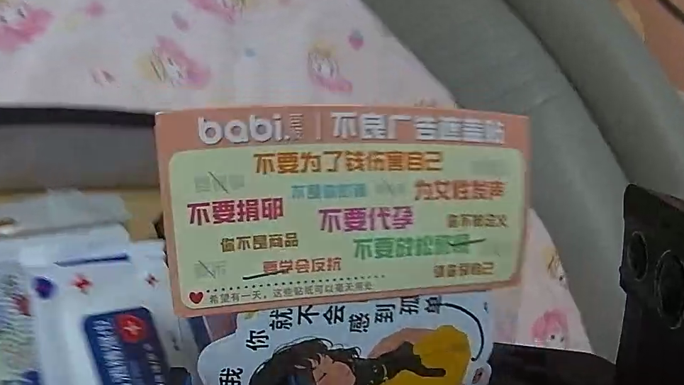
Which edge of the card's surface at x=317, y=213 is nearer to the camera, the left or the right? left
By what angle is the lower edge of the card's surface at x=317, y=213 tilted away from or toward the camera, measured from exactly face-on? 8° away
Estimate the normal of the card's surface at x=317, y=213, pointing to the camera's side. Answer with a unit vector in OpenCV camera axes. [0.38, 0.08, -0.92]
